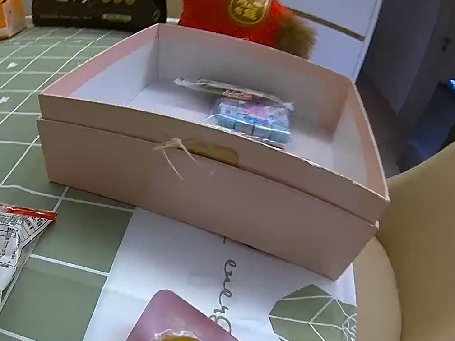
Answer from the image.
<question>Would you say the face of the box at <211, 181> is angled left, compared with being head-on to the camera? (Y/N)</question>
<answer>Y</answer>
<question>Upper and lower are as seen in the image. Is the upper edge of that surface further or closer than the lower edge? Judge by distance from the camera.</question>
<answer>Closer</answer>
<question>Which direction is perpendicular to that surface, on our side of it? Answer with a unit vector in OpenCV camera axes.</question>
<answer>(-0.22, 0.51, -0.83)</answer>
